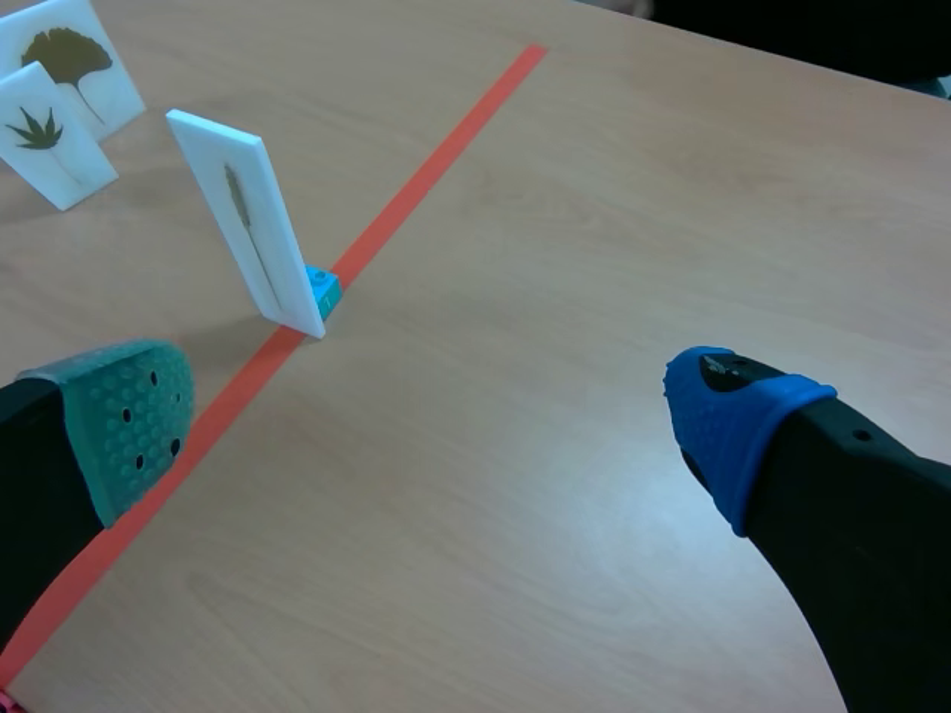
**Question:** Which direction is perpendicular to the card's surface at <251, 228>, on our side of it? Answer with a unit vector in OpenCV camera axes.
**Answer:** [-0.40, 0.76, -0.51]

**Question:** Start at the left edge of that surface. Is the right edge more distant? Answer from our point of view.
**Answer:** Nope.

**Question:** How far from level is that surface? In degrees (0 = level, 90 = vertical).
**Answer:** 87 deg.

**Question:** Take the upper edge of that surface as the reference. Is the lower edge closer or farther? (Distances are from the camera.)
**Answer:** Farther.

